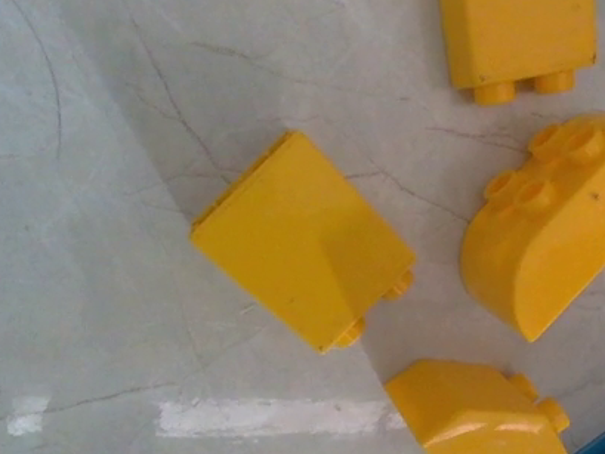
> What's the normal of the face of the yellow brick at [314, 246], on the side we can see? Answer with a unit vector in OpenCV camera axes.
x=0.13, y=0.17, z=-0.98
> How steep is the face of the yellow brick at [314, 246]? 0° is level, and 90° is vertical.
0°.
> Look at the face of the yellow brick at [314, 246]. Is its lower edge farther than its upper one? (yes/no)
Yes.
